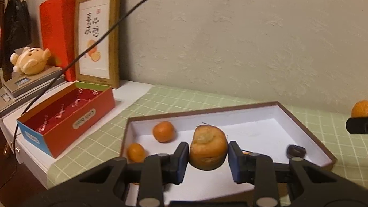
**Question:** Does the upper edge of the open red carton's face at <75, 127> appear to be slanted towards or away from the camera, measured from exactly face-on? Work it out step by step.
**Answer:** Normal (right, down, forward): (0.93, 0.14, -0.35)
Result: Towards

